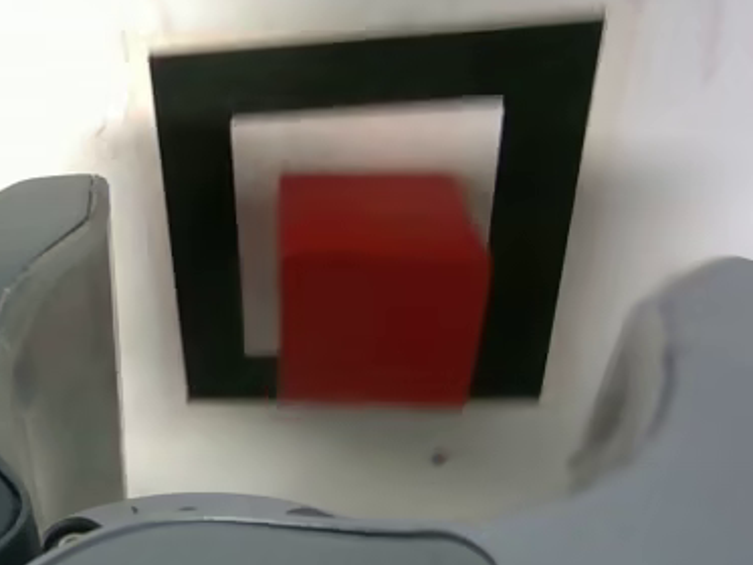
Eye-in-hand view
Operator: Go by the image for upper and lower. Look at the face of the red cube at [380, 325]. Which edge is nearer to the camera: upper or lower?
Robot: The upper edge.
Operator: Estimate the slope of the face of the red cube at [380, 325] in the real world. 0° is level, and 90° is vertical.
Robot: 1 degree.
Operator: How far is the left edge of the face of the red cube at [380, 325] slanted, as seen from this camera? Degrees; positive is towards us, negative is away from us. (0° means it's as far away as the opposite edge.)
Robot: 8
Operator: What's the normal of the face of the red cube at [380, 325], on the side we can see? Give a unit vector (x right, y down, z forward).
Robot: (0.12, 0.53, -0.84)
